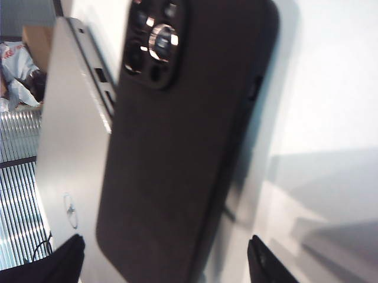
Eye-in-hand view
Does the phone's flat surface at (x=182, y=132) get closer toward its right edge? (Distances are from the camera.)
yes

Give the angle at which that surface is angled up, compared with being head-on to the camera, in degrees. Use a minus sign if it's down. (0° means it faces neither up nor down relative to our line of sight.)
-8

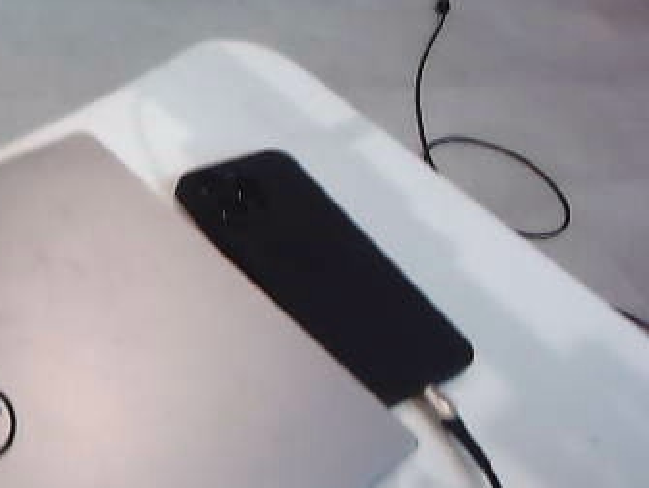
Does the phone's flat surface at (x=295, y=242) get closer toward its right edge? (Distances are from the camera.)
no

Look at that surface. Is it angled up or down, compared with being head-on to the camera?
up

